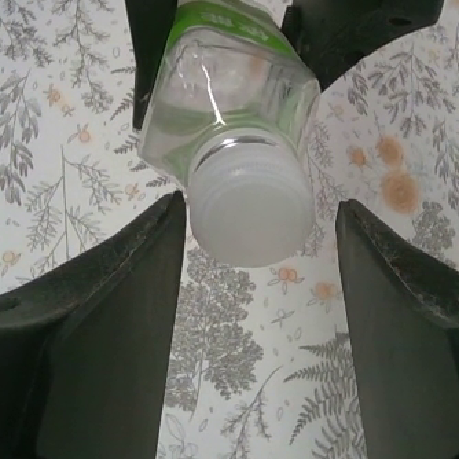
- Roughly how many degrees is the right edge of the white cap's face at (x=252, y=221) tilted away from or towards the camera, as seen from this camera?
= 10° away.
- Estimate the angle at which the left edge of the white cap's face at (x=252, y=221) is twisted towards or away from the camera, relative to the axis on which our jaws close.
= 10° towards.
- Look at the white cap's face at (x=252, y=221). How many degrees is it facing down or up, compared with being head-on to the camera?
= 33° down.
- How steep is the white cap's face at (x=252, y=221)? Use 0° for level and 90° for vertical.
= 46°.
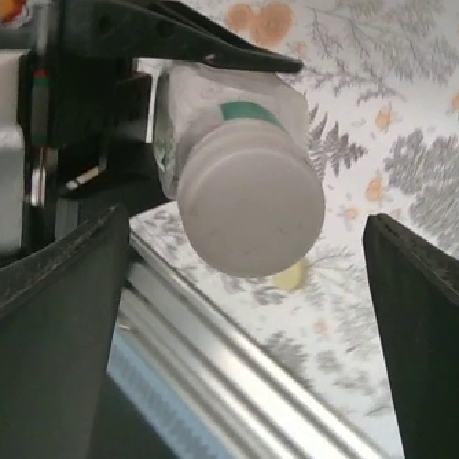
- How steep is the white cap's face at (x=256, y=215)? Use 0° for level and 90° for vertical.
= 41°.
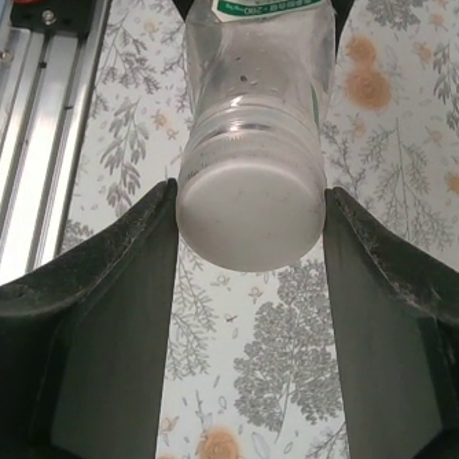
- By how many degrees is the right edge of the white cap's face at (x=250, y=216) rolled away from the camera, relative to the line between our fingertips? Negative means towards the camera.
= 0
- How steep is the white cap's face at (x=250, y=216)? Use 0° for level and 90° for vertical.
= 56°.
